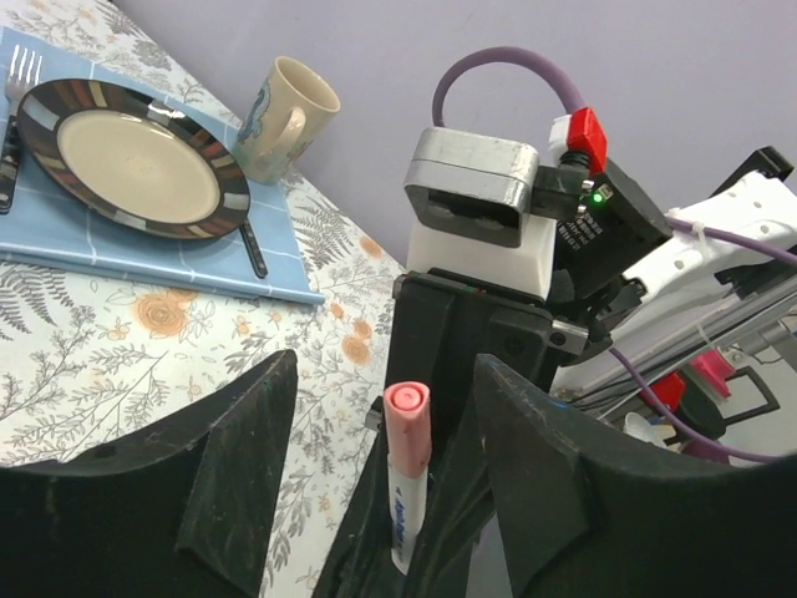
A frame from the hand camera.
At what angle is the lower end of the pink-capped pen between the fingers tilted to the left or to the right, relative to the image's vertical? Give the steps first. Ends: lower (405, 573); upper (410, 381)
Result: left by 1°
